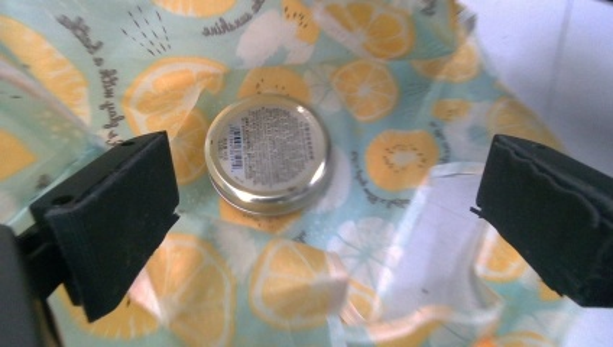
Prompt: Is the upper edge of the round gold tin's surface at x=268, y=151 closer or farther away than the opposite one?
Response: farther away

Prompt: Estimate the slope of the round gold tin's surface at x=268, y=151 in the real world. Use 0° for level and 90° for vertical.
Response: 1°

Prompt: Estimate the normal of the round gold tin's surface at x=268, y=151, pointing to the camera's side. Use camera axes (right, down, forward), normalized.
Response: (0.06, -0.41, -0.91)

